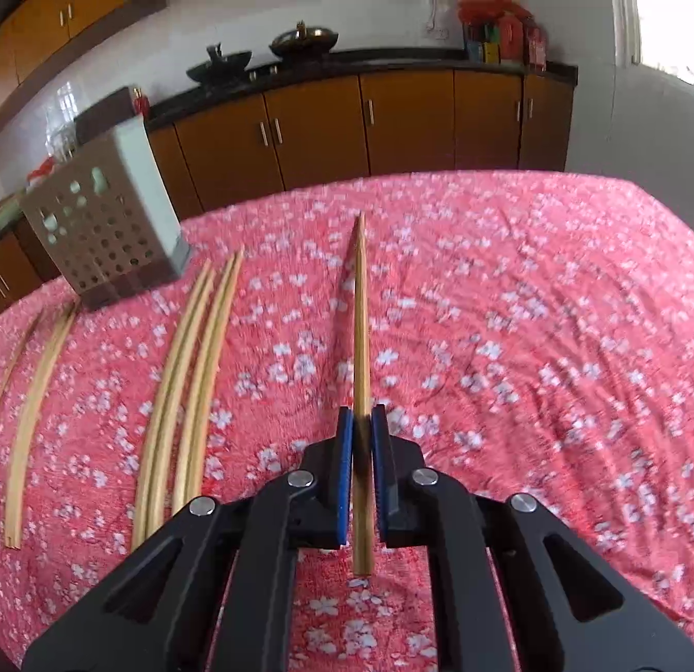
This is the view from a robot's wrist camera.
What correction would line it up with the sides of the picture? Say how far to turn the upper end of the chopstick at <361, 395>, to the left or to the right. 0 degrees.
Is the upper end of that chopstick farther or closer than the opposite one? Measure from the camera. Farther.
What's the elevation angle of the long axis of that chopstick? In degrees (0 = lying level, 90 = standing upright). 1 degree.
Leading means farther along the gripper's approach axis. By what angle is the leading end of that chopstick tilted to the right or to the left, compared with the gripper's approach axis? 0 degrees.
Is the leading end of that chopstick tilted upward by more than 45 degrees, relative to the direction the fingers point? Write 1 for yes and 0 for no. 0
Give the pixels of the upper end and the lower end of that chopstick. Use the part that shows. <360, 212> and <362, 575>
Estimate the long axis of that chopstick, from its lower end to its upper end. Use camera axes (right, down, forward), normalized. x=0.03, y=-0.73, z=0.68
